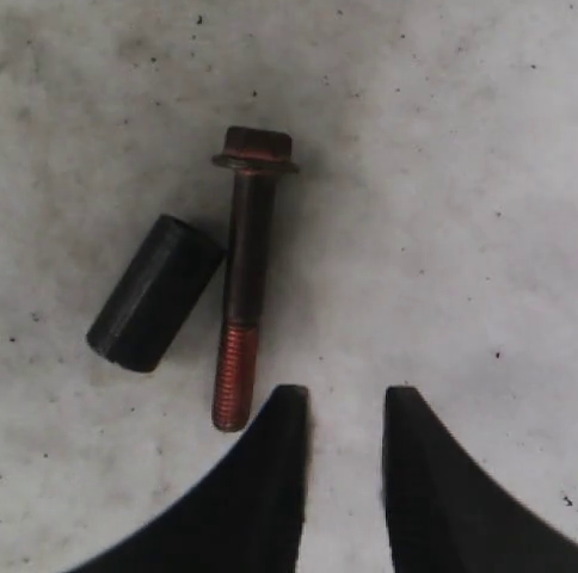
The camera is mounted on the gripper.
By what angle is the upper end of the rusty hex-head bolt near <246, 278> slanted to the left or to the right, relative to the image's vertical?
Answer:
Right by 6 degrees.
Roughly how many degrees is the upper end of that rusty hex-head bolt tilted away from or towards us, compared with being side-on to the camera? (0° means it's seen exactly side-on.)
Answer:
Towards by 14 degrees.
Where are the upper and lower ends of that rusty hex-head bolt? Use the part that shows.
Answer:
<260, 129> and <230, 431>
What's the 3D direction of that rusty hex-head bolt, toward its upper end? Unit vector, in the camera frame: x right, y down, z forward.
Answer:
(0.11, -0.97, -0.23)
